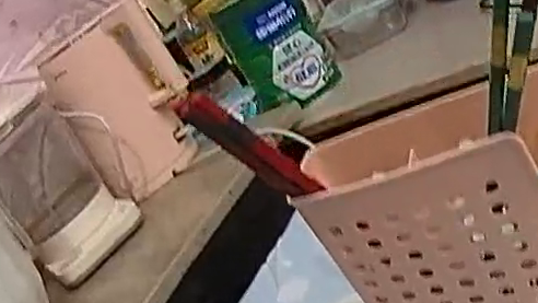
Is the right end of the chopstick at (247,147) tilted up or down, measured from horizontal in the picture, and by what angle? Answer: 37° down.
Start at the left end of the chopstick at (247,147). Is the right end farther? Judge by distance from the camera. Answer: Yep.
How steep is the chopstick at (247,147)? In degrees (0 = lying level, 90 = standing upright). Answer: 71°.
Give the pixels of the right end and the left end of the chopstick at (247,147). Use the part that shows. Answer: (316,199) and (180,95)
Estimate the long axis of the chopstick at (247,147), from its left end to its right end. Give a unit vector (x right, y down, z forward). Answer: [0.76, 0.57, 0.31]
